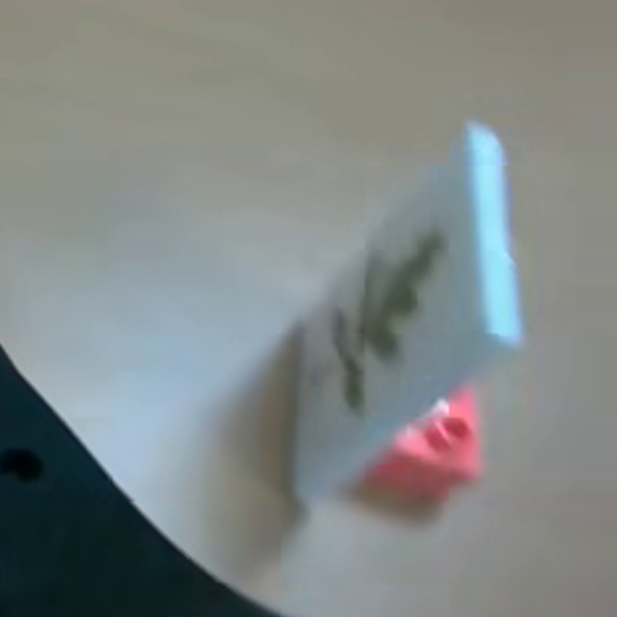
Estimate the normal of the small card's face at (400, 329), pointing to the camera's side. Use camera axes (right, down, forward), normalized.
[-0.93, -0.24, -0.29]

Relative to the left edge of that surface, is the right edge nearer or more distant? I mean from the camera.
Nearer.

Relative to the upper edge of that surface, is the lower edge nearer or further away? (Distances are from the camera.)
Nearer.

